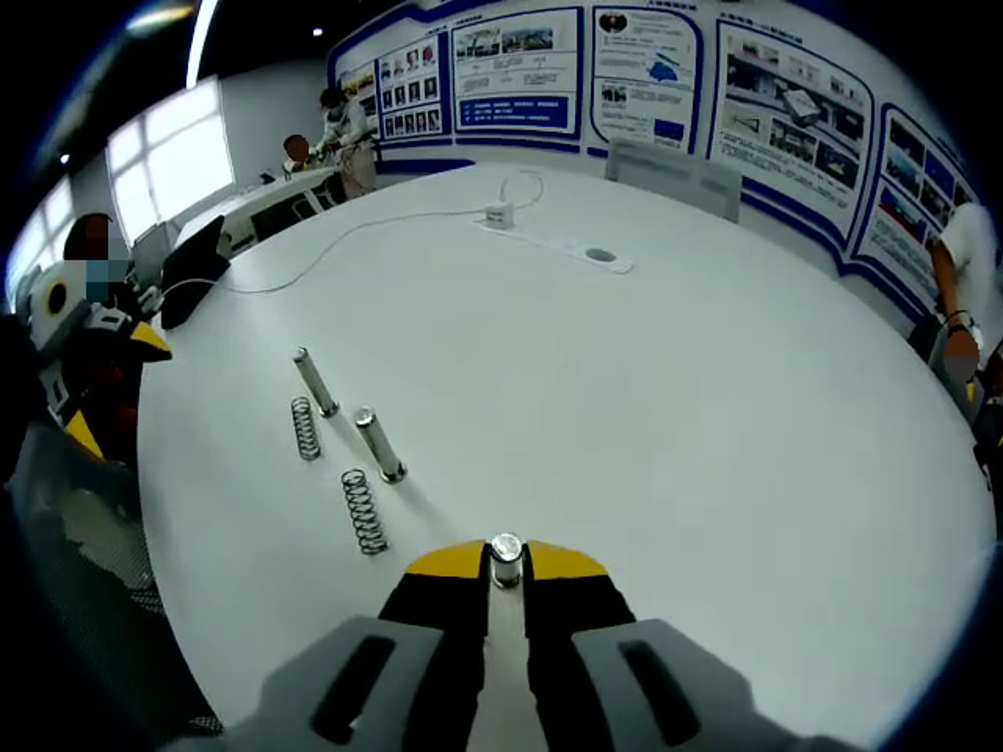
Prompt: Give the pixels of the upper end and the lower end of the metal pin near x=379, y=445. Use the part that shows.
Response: x=360, y=408 and x=399, y=480

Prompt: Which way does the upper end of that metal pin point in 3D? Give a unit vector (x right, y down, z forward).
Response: x=-0.01, y=-0.70, z=-0.71

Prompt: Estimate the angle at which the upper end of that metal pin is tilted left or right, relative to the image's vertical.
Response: 29 degrees left.

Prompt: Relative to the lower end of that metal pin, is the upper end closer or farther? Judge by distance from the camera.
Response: Closer.

